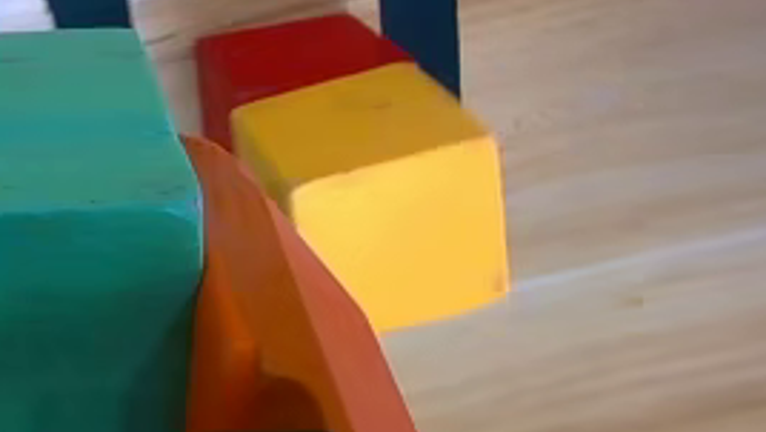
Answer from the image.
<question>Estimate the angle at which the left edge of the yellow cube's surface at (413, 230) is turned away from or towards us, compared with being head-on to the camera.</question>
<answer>26° towards us</answer>
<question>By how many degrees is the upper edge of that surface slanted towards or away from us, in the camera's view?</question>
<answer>27° towards us</answer>
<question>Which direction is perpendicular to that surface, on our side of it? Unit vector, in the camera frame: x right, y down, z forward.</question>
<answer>(0.39, 0.40, -0.83)</answer>
